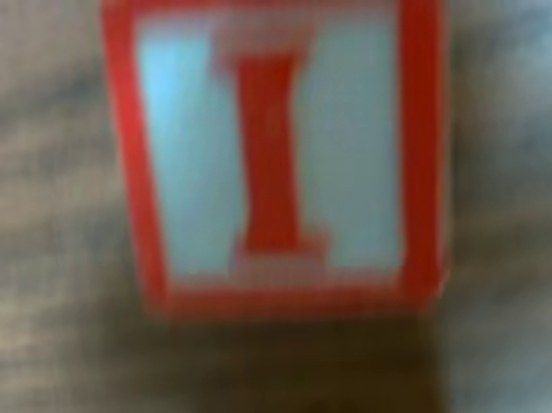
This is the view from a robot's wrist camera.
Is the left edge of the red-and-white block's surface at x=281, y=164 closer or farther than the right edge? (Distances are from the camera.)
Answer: Farther.
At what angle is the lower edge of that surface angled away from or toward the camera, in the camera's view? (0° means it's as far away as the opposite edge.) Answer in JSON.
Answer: {"direction": "away", "degrees": 5}
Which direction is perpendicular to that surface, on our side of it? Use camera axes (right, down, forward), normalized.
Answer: [-0.19, 0.15, -0.97]
